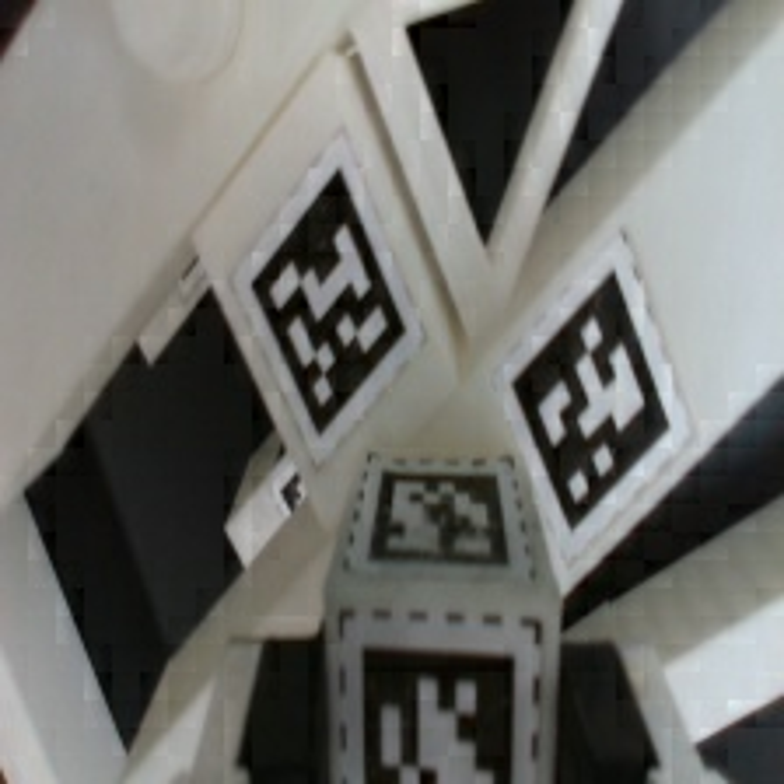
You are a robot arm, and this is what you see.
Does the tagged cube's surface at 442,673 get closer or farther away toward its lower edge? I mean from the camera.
farther away
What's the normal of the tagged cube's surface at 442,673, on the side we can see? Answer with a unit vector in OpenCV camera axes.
(-0.06, 0.26, -0.96)
